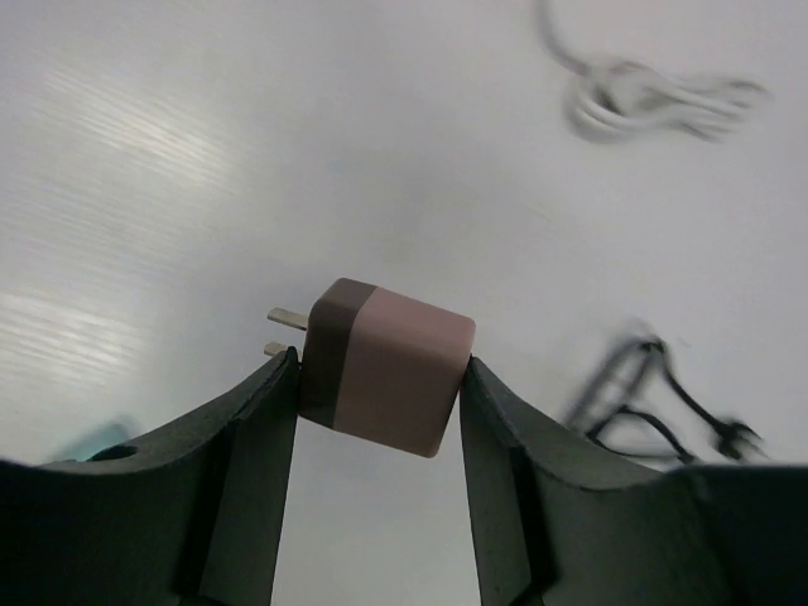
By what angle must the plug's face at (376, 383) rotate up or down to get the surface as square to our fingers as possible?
Turn it down by 26°.
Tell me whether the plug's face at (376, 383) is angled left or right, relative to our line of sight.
Left.
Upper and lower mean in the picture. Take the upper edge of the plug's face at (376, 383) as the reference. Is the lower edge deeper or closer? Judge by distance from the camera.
Deeper.
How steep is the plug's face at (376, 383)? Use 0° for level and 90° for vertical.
34°.
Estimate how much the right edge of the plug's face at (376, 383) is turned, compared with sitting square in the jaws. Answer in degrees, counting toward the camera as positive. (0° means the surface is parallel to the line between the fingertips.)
9
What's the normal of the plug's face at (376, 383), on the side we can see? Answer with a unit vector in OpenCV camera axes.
(-0.17, 0.40, -0.90)
